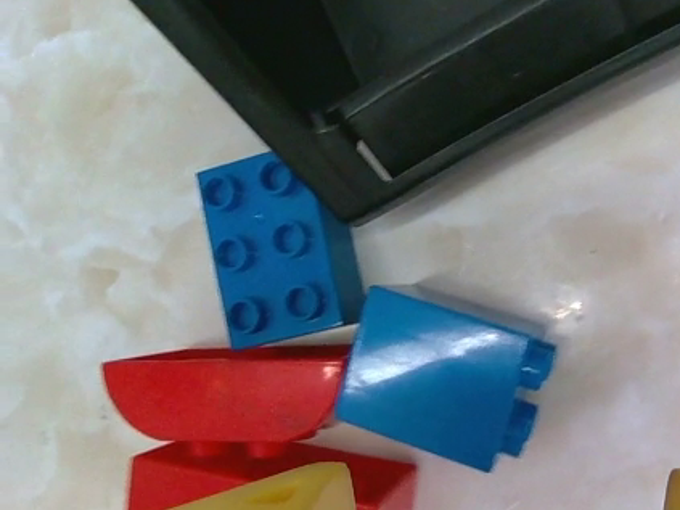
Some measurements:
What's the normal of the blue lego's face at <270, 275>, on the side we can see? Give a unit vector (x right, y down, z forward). [-0.39, -0.03, -0.92]
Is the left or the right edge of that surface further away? left
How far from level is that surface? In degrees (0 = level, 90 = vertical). 1°
